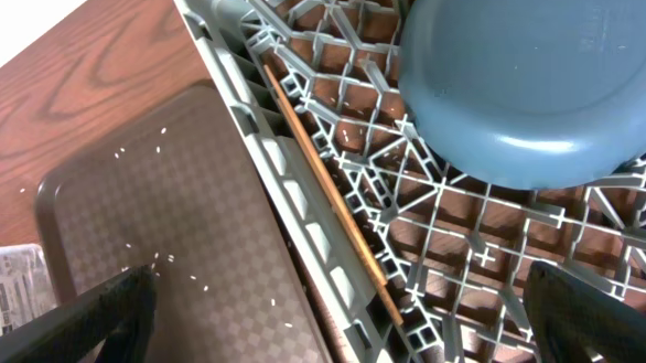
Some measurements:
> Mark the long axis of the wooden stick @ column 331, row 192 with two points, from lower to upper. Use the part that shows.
column 402, row 323 and column 263, row 66
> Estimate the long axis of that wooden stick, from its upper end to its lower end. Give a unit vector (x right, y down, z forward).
[0.47, 0.86, -0.19]
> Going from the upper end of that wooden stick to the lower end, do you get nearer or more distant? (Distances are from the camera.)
nearer
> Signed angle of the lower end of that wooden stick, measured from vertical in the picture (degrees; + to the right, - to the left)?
28
